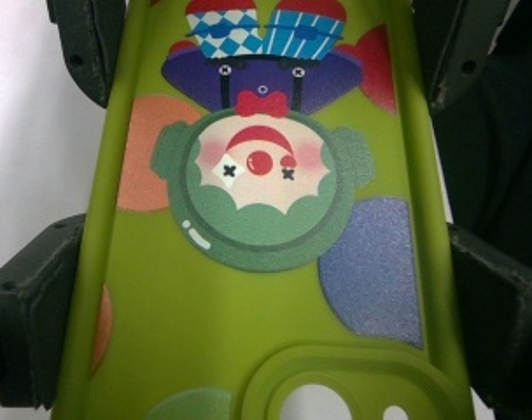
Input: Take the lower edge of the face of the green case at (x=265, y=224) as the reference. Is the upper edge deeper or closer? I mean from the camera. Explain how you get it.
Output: Normal (right, down, forward): [0.08, -0.35, -0.93]
Result: deeper
